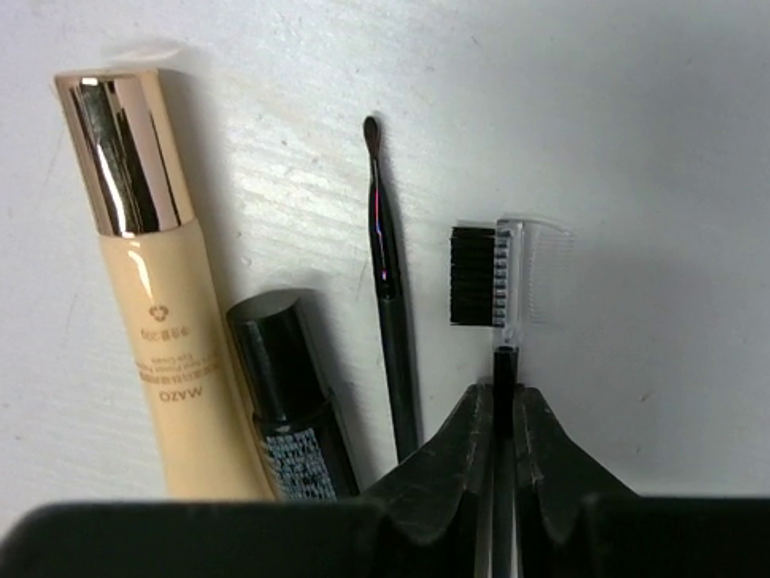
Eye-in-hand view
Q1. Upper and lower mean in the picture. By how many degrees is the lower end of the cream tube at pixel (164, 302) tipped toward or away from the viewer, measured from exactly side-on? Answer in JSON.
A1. {"direction": "away", "degrees": 22}

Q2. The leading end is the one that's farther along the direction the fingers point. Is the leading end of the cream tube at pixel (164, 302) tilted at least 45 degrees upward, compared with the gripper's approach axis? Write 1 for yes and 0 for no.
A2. 1

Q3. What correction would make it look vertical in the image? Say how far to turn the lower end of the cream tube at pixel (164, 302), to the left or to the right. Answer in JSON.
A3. {"turn": "left", "degrees": 16}

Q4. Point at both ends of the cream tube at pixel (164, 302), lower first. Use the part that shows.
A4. (224, 514) and (101, 70)

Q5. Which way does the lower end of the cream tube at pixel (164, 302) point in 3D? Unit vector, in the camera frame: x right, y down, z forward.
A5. (0.10, 0.92, 0.37)

